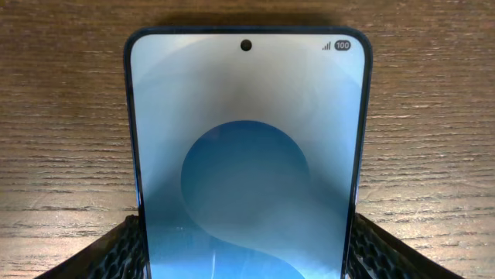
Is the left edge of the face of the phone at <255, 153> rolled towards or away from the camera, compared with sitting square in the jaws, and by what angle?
0°
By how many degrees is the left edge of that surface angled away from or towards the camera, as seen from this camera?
towards by 2°
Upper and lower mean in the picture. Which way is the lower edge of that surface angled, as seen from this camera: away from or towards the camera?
away
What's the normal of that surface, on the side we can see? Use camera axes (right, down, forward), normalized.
(0.00, 0.25, -0.97)
